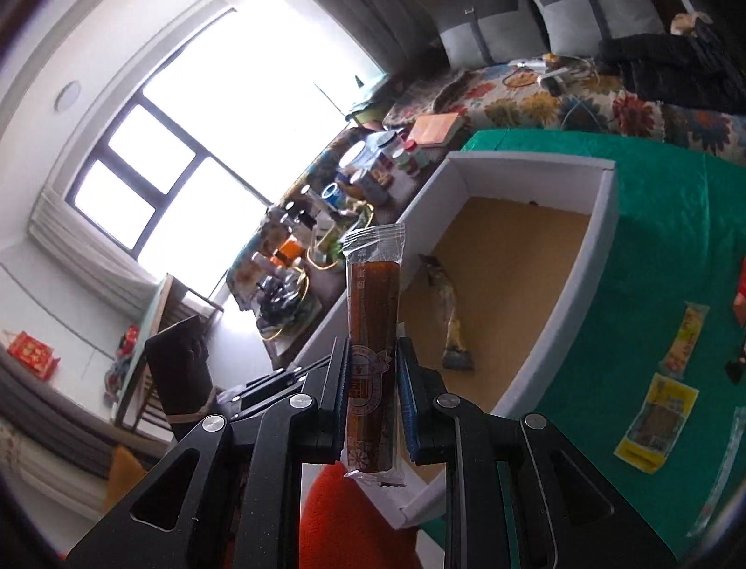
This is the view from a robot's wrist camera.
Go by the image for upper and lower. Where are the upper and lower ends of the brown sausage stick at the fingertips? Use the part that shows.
x=377, y=223 and x=367, y=474

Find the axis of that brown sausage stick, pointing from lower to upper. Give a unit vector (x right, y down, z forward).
(0.04, -0.98, 0.20)

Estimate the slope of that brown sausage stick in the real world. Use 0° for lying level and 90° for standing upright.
20°

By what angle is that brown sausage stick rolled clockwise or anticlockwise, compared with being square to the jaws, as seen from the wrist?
3° clockwise

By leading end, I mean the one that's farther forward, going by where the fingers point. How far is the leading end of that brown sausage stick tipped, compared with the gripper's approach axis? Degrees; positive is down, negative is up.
-61

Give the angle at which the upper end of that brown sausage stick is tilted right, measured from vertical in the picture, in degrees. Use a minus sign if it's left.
2

